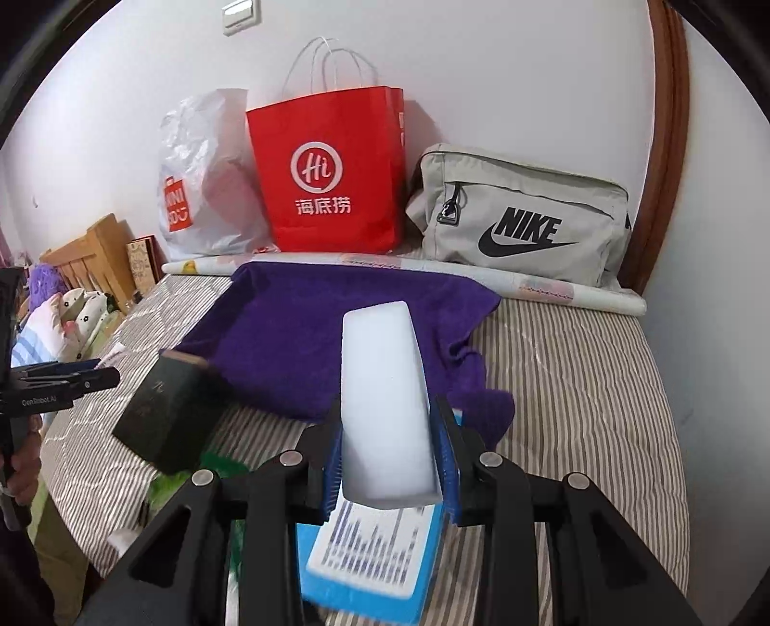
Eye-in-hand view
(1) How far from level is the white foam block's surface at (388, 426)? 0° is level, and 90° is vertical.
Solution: 10°
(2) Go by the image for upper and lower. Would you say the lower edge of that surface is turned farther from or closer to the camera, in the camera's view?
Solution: Closer
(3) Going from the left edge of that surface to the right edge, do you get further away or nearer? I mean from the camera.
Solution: Nearer
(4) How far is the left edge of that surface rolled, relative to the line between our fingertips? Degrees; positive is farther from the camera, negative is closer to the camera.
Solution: 9
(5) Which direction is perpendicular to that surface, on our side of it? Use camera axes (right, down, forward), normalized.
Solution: (-0.16, -0.65, -0.74)
